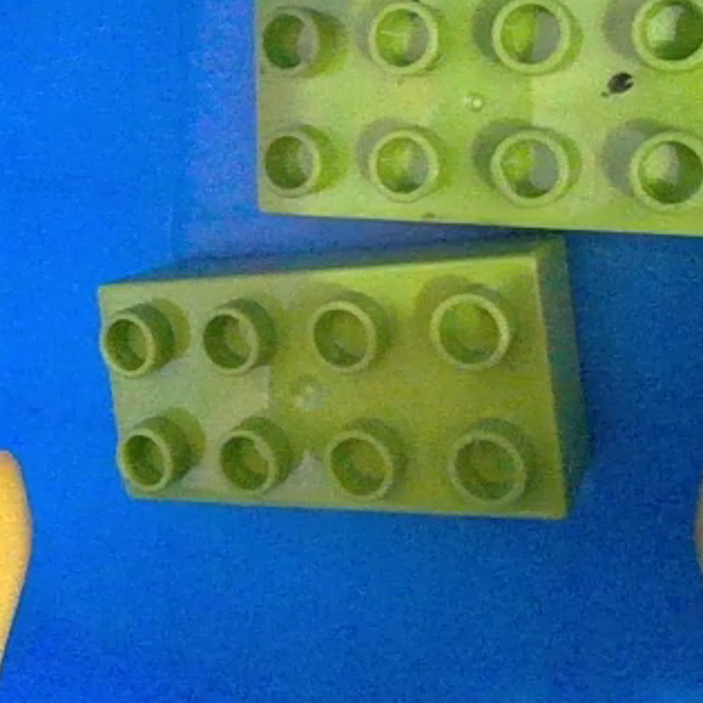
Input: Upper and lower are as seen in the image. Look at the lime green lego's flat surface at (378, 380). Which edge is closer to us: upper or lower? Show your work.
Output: Normal (right, down, forward): x=-0.37, y=0.27, z=-0.89
Result: upper
